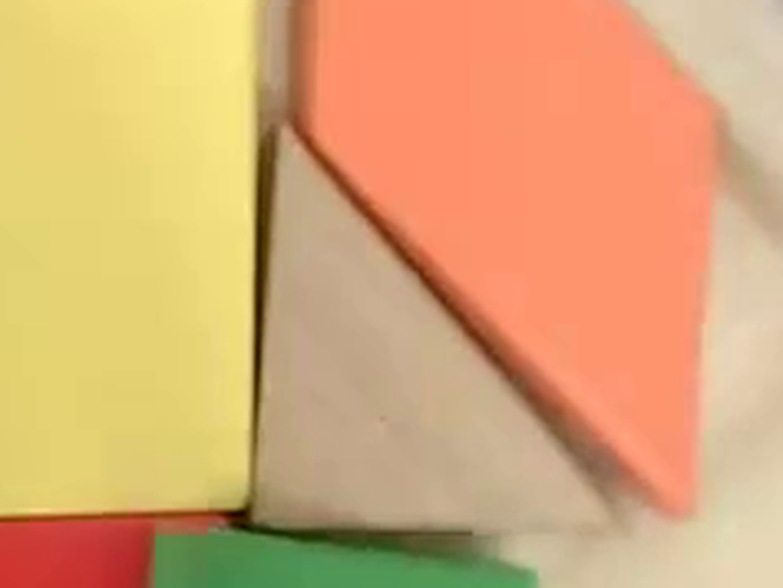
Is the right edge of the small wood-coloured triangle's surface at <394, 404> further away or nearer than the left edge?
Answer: further away
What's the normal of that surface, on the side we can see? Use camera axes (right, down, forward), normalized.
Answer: x=0.29, y=0.00, z=-0.96
